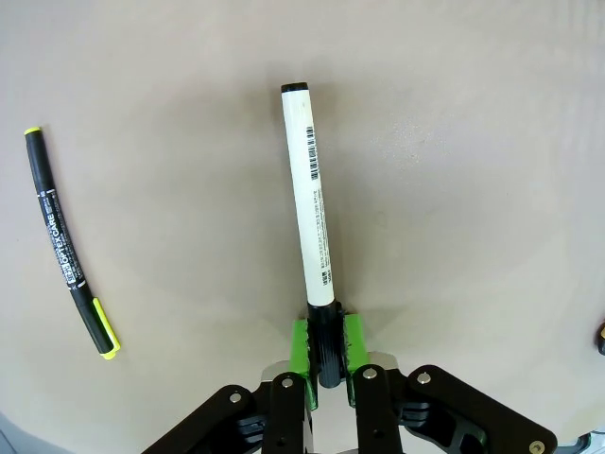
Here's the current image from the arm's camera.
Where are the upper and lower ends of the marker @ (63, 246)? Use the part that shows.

(30, 128) and (113, 357)

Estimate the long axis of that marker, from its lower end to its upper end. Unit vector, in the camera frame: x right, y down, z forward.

(-0.20, -0.93, -0.30)

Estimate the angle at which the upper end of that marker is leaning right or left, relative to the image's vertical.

20 deg left

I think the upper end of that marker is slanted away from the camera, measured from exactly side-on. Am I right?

no

